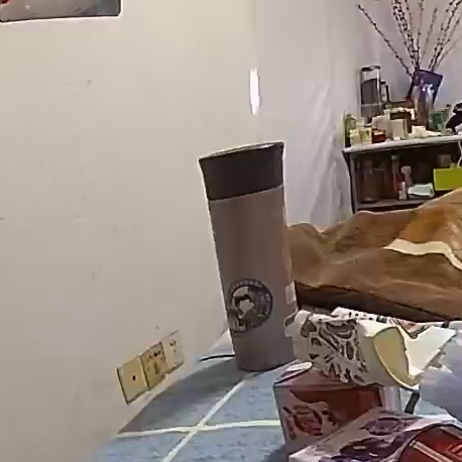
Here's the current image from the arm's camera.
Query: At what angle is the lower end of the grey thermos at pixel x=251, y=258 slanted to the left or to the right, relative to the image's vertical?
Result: To the right by 6°.
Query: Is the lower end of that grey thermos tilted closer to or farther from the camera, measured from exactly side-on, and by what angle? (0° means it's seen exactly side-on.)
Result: Farther from the camera by 9°.
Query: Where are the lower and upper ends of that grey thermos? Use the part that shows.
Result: x=267, y=370 and x=242, y=147
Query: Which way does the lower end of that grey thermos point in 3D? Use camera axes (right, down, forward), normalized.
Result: x=0.15, y=0.98, z=0.11
